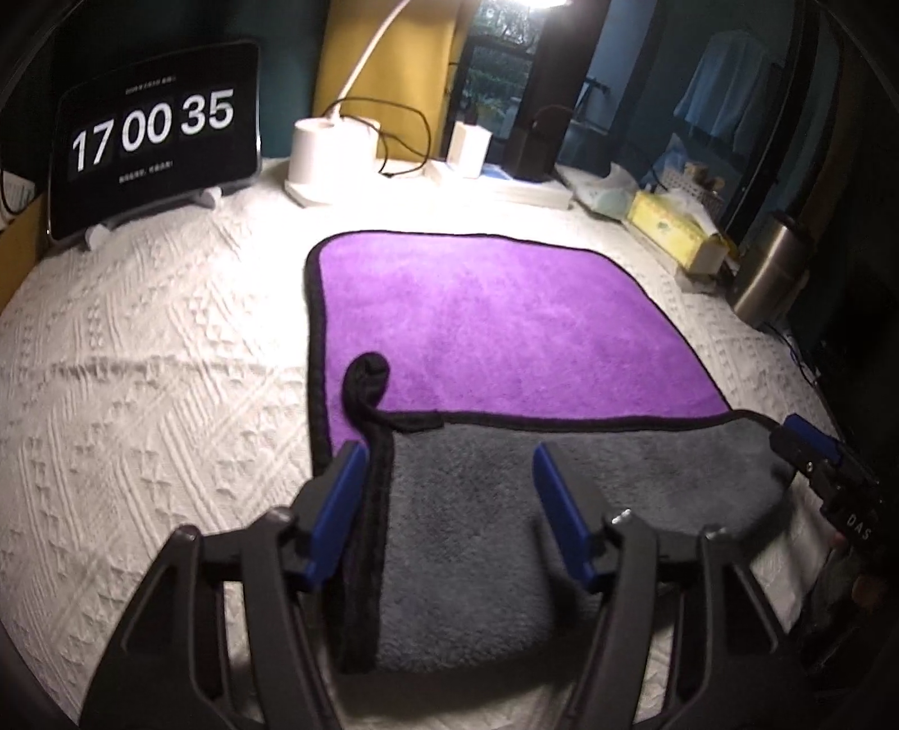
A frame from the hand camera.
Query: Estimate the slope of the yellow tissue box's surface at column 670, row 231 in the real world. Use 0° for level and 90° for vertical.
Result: 85 deg
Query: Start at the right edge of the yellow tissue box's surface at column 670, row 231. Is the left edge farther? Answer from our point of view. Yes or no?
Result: yes
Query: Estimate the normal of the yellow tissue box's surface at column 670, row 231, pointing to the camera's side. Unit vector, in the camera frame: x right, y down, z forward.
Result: (-0.94, 0.18, -0.30)
